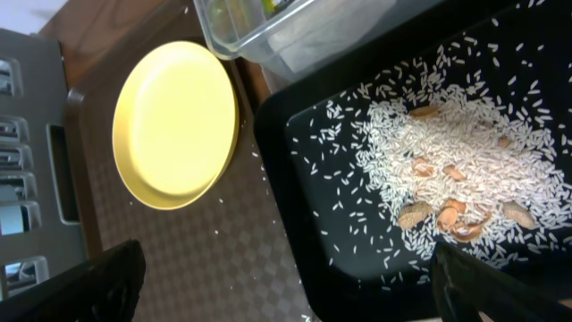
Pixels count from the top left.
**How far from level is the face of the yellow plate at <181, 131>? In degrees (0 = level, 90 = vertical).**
2 degrees.

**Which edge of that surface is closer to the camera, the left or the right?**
Right.

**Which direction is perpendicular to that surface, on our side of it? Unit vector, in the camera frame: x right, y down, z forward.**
(-0.43, -0.02, -0.90)

